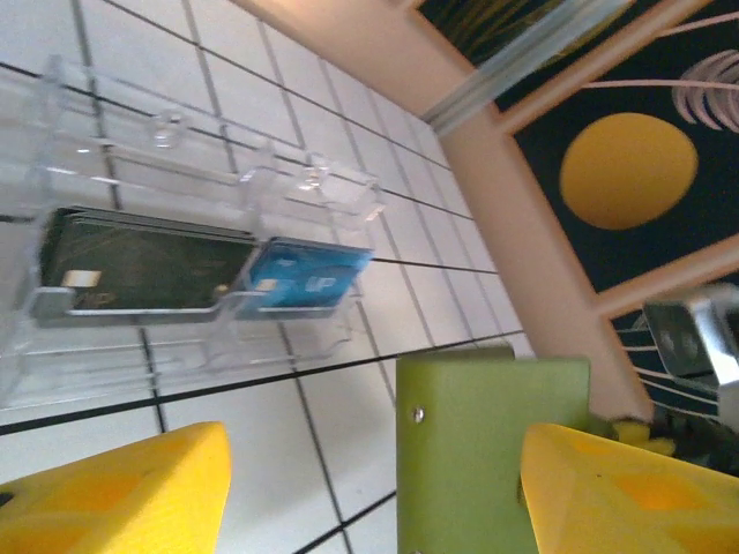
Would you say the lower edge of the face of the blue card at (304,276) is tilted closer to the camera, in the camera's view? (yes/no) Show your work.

Normal (right, down, forward): [0.62, 0.61, -0.50]
Result: No

